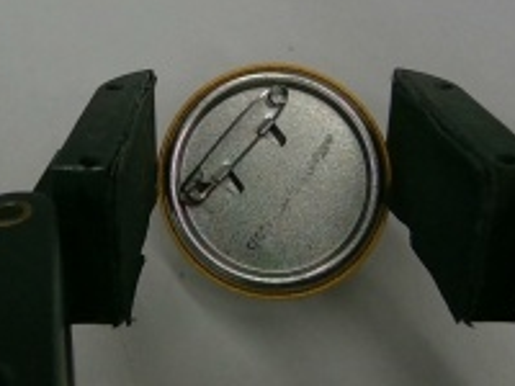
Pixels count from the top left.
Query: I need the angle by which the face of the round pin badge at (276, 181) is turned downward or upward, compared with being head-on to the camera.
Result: Up by 6°.
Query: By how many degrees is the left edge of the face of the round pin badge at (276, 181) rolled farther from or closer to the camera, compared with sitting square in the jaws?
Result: Farther by 4°.
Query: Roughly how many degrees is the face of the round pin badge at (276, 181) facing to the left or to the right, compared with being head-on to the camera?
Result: Right by 1°.
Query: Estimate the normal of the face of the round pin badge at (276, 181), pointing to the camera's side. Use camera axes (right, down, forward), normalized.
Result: (-0.01, -0.08, -1.00)
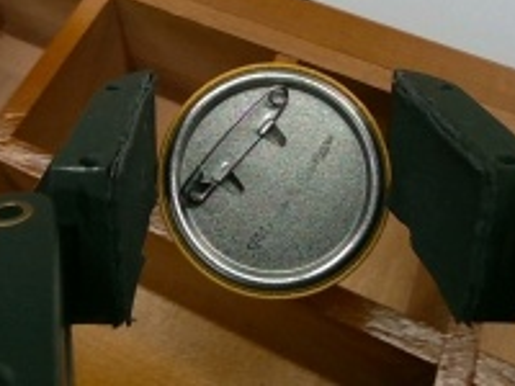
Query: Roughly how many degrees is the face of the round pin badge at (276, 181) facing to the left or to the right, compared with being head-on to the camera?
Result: Right by 4°.
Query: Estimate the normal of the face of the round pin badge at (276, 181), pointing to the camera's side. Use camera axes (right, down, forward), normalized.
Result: (0.04, -0.20, -0.98)
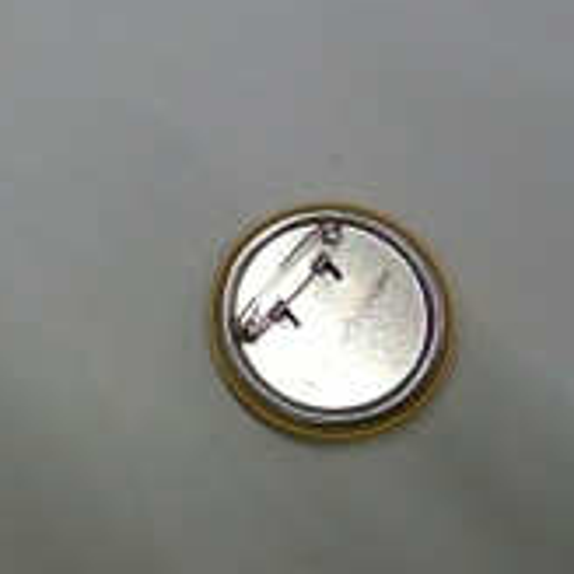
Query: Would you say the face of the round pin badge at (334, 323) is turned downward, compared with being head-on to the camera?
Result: No.
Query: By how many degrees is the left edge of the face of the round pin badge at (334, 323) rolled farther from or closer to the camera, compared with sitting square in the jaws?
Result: Farther by 4°.
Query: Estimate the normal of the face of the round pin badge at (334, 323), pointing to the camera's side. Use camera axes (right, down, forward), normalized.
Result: (0.02, -0.36, -0.93)
